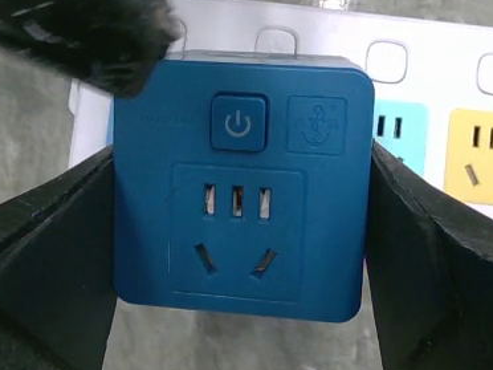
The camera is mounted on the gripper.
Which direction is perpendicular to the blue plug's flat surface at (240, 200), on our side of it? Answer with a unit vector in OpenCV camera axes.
(-0.10, 0.24, -0.97)

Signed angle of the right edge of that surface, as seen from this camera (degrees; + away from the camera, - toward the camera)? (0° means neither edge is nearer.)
-7

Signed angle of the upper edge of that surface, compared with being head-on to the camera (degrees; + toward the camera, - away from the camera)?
16

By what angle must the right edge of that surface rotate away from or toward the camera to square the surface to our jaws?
Turn it 3° away from the camera.

